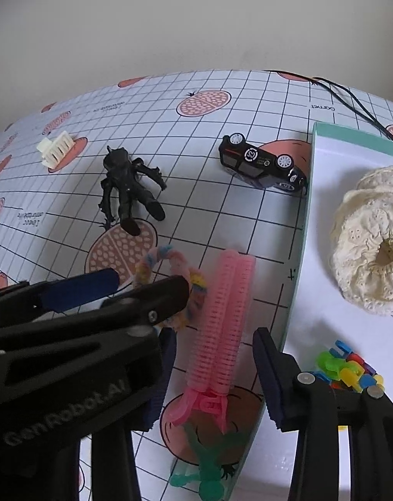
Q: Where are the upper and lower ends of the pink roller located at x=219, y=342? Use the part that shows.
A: x=239, y=252 and x=196, y=431
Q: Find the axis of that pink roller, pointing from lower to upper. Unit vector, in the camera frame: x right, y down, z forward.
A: (0.26, -0.90, 0.34)
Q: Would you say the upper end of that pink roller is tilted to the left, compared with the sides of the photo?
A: Nope
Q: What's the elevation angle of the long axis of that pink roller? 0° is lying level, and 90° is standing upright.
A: 0 degrees
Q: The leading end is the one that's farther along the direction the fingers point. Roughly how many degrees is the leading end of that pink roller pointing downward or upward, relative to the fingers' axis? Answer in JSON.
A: {"direction": "up", "degrees": 59}
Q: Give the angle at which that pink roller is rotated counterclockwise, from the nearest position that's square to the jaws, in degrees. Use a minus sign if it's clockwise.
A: -16
